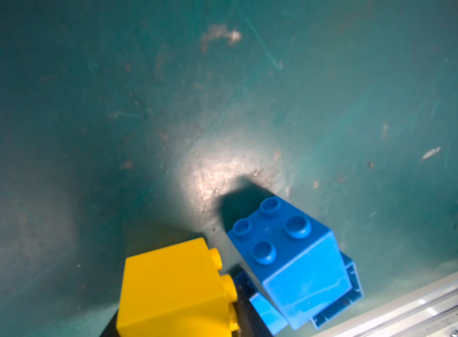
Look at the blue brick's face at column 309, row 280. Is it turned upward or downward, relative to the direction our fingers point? Upward.
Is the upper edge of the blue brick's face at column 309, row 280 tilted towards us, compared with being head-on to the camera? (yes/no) Yes.
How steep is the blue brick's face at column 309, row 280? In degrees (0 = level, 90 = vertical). 3 degrees.
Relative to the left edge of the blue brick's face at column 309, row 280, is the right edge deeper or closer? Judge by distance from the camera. Deeper.
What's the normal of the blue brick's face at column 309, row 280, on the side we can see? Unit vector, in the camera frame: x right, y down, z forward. (0.40, 0.24, -0.88)
